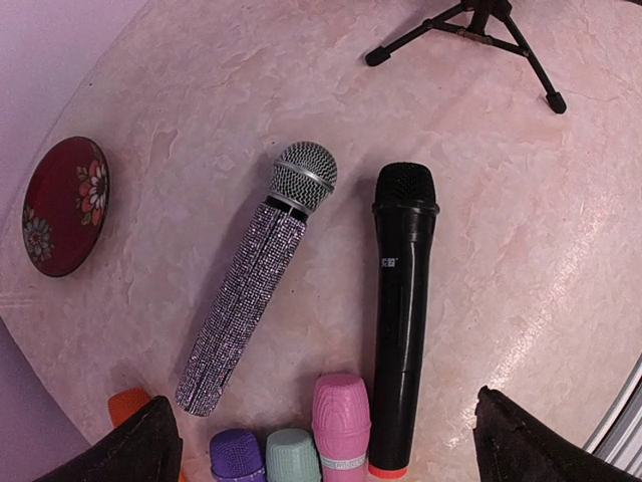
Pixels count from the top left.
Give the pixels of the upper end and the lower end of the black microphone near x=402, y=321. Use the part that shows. x=406, y=163 and x=386, y=478
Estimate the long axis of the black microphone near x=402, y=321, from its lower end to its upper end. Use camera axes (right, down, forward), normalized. [0.03, -1.00, 0.02]
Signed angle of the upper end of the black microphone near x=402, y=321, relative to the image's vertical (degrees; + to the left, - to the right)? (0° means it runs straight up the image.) -4
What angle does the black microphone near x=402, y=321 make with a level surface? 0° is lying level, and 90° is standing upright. 5°
